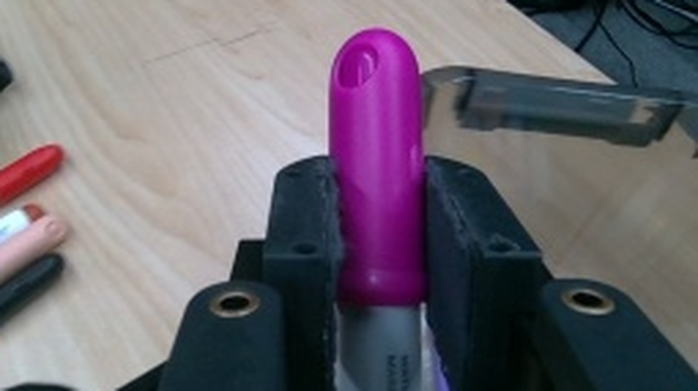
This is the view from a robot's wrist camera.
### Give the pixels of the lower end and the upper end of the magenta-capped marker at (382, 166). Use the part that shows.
(385, 305) and (378, 28)

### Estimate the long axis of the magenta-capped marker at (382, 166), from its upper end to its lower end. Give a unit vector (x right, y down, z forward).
x=0.01, y=0.97, z=-0.24

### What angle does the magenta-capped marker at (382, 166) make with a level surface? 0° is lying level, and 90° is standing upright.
24 deg

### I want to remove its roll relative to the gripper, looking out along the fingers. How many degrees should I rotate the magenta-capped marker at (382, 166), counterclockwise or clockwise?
0 deg

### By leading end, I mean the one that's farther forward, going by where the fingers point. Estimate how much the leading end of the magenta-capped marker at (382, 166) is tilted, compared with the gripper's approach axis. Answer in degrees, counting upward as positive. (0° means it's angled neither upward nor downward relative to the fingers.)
55

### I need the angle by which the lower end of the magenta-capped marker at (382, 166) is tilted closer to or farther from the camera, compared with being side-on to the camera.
17 deg closer

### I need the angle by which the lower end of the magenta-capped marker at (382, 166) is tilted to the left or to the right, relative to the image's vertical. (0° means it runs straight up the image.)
1 deg right

